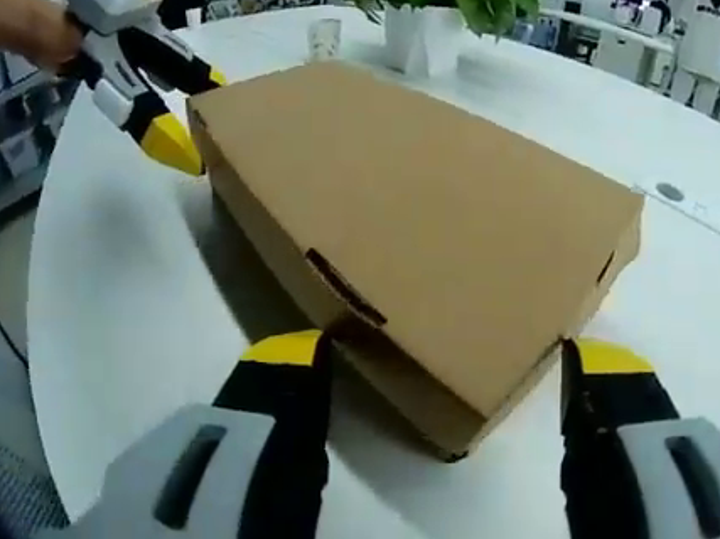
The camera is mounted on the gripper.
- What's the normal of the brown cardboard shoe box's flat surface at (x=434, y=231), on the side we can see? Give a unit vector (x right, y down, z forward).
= (-0.10, -0.61, -0.79)
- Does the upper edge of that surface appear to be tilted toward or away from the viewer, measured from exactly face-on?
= Away from the viewer.
